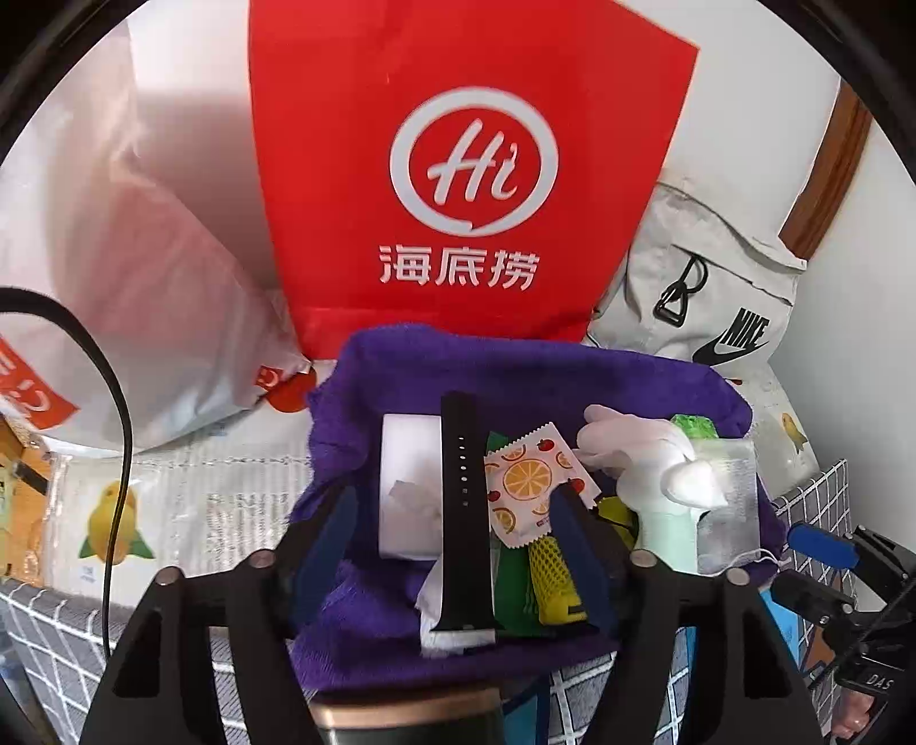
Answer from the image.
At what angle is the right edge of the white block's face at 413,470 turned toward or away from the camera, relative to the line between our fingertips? Away from the camera by 7°
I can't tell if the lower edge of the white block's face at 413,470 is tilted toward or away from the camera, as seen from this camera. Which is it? Toward the camera
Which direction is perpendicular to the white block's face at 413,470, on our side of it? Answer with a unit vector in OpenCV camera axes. (0.14, -0.65, -0.75)
